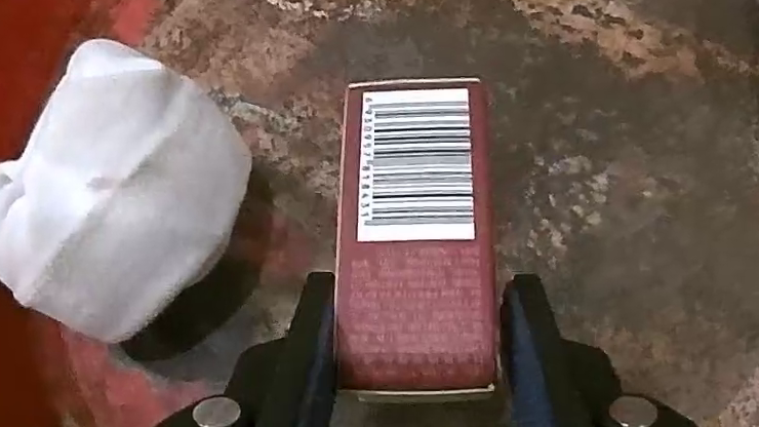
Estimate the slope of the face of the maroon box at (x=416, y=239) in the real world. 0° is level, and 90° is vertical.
2 degrees
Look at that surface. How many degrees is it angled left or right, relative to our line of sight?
4 degrees left
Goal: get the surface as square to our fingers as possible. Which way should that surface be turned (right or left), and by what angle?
Turn it 6 degrees right
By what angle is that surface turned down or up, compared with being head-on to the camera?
19 degrees up
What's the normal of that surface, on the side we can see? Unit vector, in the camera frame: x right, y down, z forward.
[-0.12, -0.37, -0.92]
